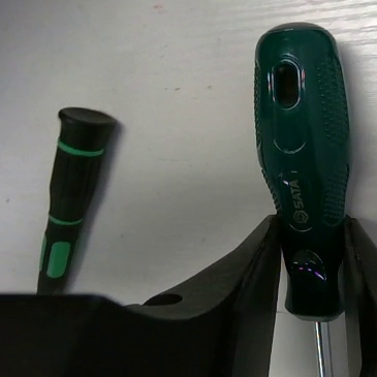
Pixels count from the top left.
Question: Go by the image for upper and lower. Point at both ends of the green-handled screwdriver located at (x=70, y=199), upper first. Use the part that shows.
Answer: (x=90, y=109) and (x=49, y=293)

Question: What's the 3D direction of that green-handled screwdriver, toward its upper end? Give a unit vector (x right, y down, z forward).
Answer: (0.27, -0.84, -0.47)

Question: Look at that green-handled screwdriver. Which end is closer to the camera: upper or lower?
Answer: Upper.

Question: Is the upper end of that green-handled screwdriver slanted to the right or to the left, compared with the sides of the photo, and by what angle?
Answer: Right by 13 degrees.

